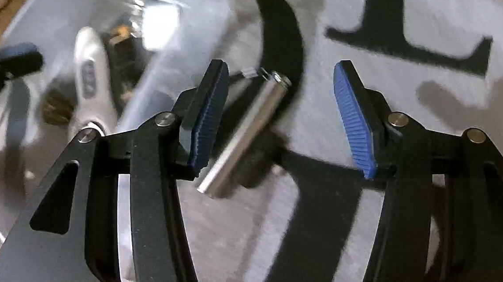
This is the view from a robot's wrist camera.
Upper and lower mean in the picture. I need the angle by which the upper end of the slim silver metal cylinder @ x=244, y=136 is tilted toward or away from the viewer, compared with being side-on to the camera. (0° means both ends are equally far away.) 9° away from the viewer
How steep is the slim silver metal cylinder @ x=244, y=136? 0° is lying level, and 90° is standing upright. 1°
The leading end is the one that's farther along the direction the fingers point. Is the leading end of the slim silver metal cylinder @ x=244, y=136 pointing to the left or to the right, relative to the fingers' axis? To the right
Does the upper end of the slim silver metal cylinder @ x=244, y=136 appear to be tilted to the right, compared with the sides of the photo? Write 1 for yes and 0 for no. 1
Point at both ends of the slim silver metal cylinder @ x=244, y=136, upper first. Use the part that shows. x=283, y=76 and x=204, y=194
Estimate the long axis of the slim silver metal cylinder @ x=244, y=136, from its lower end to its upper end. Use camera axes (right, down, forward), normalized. [0.53, -0.84, 0.14]
